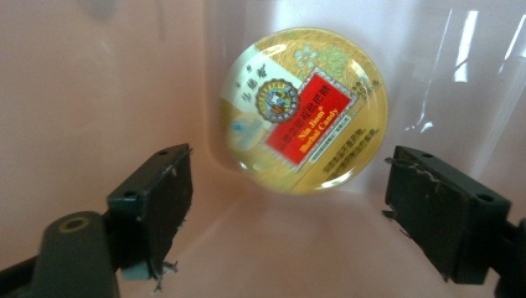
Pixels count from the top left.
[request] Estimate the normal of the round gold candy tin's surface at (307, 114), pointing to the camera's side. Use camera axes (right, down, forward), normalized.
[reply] x=-0.18, y=0.36, z=-0.92
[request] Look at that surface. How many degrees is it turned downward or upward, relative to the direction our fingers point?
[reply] 4 degrees downward.
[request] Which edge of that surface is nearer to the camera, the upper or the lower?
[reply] The upper edge.
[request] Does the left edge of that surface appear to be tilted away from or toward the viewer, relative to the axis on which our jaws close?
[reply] Away from the viewer.
